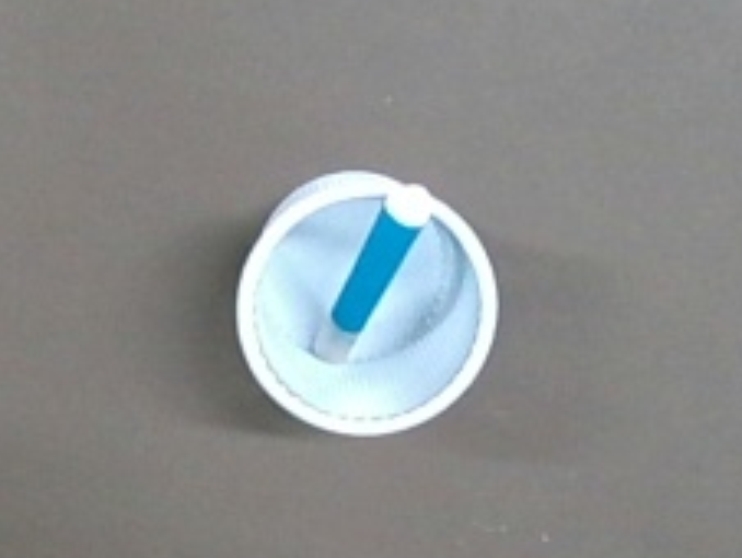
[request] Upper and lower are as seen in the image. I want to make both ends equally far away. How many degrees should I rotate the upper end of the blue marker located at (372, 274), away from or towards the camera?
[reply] turn it 50 deg away from the camera
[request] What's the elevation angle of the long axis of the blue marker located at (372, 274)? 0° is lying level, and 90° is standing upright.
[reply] 45 deg
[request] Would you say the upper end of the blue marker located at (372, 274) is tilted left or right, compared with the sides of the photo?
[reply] right
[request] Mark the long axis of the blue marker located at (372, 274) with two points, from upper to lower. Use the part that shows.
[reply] (420, 186) and (325, 360)
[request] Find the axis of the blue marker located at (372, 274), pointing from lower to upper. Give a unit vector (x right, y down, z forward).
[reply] (0.30, -0.56, -0.77)
